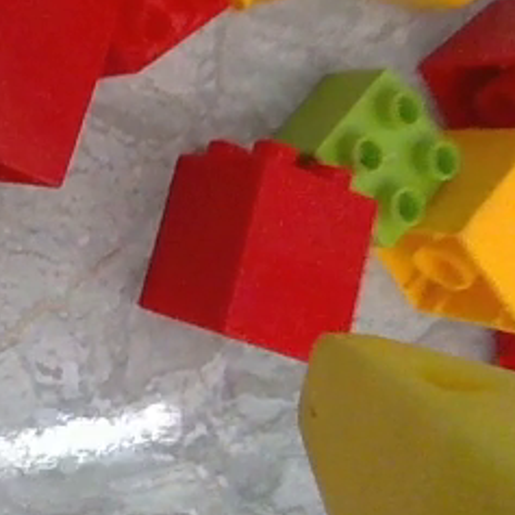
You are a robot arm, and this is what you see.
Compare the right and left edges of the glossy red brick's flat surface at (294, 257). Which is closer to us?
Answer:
the left edge
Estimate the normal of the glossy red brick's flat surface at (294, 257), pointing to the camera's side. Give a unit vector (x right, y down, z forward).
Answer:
[0.61, 0.10, -0.79]
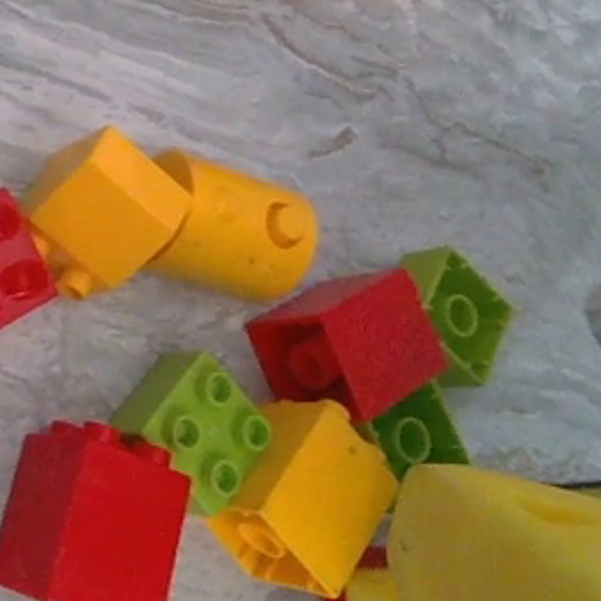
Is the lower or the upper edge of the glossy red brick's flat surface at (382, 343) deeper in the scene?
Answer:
the upper edge
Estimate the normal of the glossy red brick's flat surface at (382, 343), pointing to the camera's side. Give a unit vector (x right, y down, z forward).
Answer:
[0.66, -0.15, -0.73]
